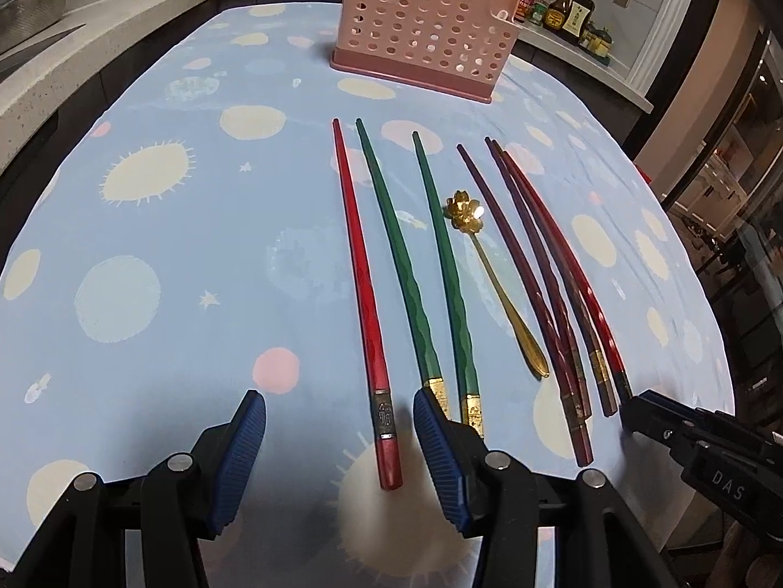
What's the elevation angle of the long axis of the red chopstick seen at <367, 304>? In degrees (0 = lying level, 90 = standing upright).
0 degrees
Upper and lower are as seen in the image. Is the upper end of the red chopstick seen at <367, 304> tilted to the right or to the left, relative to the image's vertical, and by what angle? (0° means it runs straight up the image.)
9 degrees left
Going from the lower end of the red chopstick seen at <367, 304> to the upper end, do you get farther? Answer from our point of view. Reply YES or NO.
YES
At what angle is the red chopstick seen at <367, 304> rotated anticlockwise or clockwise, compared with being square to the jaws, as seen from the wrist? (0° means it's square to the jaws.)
8 degrees anticlockwise
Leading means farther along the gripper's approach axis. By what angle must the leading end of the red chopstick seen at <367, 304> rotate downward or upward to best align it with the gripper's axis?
Turn it 46 degrees down
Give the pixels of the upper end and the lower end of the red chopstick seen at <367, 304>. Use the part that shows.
<334, 119> and <393, 490>
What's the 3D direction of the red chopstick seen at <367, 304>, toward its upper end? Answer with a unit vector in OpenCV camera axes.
x=-0.17, y=-0.86, z=0.49
